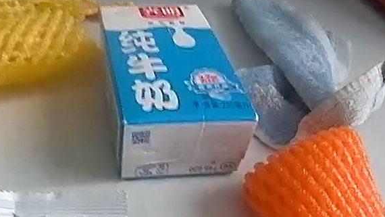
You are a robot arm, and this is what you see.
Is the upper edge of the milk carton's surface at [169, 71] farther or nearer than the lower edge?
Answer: farther
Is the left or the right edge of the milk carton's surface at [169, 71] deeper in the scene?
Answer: right
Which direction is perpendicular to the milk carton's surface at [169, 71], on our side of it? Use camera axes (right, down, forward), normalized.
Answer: (0.16, -0.74, -0.66)
